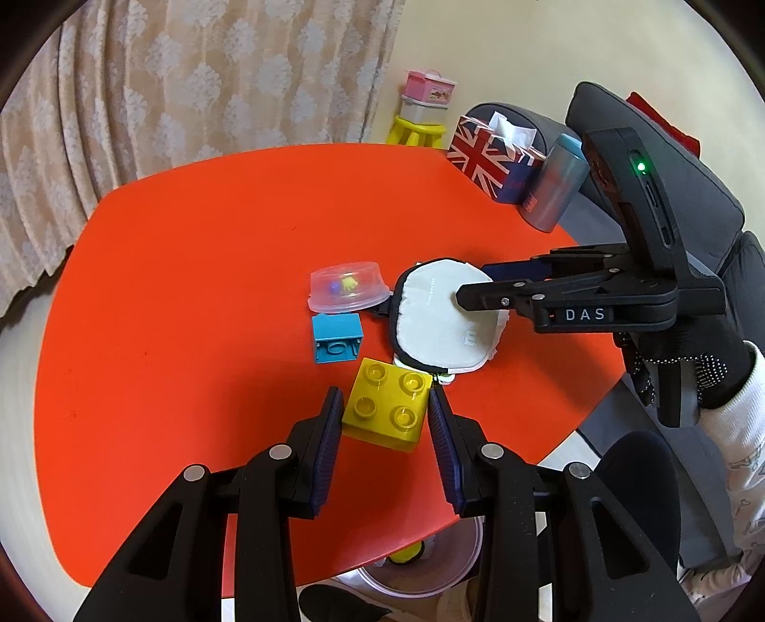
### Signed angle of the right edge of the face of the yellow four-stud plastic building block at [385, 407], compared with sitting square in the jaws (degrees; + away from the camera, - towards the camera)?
6

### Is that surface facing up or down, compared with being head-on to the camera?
up

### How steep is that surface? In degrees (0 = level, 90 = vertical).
5 degrees

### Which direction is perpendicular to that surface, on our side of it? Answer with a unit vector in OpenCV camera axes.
[0.11, -0.63, -0.77]

